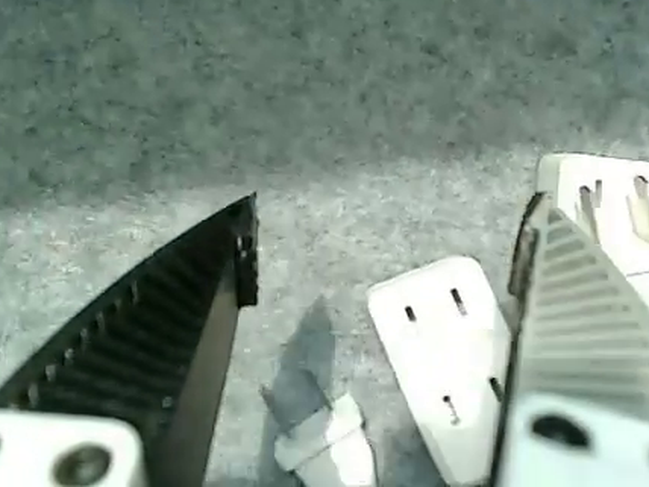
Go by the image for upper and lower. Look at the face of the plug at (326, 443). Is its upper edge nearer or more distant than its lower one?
nearer

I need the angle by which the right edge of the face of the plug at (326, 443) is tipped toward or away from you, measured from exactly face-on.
0°

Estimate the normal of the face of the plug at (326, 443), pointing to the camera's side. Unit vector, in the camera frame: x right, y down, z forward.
[0.00, 0.12, -0.99]

